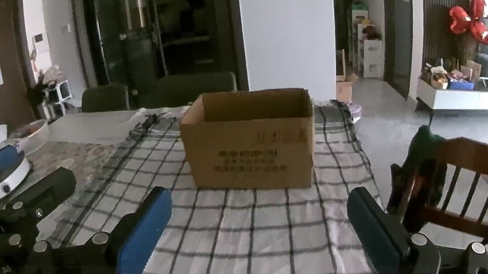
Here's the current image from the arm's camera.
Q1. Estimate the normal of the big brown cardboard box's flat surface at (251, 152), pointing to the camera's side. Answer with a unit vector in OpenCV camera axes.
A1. [-0.15, 0.52, -0.84]

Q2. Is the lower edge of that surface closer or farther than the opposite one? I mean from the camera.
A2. farther

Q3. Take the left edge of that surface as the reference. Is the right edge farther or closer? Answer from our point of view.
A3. closer

